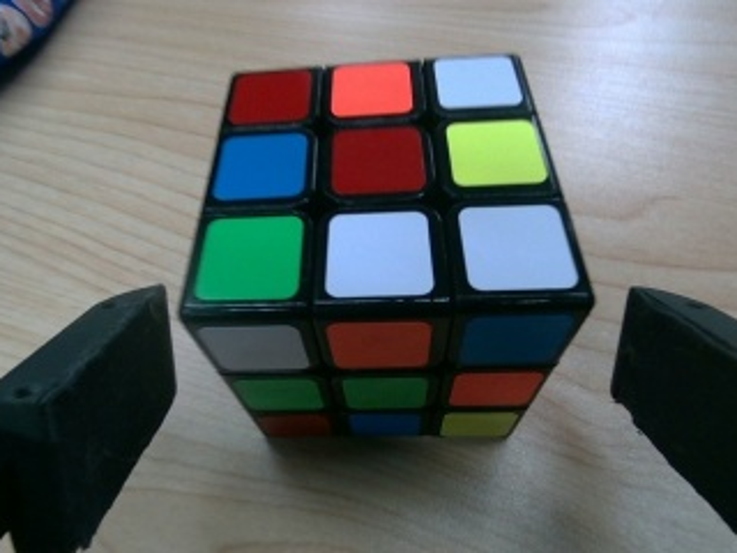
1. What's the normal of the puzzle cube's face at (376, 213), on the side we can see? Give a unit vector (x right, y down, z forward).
[-0.05, -0.53, -0.84]
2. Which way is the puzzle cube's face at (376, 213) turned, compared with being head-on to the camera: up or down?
Up.
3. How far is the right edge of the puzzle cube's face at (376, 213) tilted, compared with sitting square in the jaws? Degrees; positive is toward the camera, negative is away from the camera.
5
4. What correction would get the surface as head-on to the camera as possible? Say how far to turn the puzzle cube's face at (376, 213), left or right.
Turn it right by 3 deg.
